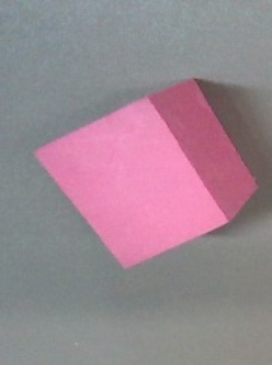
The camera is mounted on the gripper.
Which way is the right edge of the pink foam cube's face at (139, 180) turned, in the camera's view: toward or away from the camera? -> Toward the camera.
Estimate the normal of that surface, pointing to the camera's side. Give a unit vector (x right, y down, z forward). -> x=-0.40, y=0.28, z=-0.87
